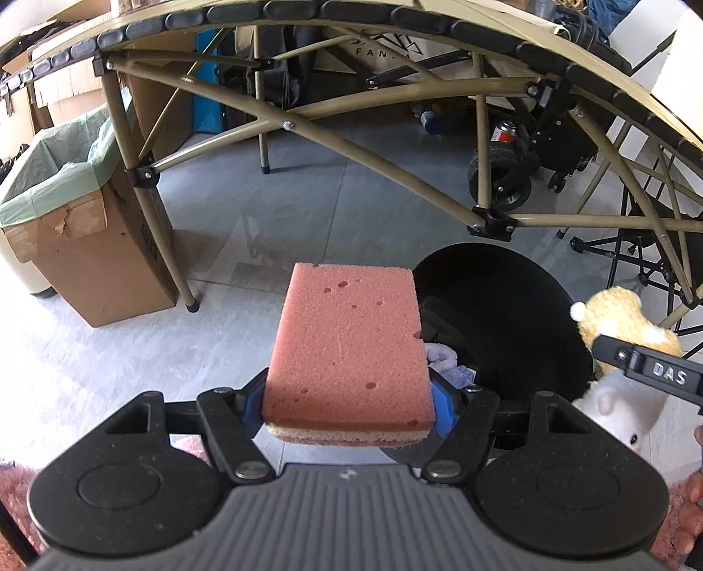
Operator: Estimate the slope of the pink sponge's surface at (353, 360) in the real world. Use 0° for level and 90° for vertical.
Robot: 16 deg
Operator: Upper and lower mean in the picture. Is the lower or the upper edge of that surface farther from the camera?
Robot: the upper edge
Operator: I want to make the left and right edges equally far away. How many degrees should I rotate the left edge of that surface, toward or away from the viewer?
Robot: turn it away from the viewer by 3 deg
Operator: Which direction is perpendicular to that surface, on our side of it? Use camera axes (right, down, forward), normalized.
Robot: (0.04, -0.77, -0.64)
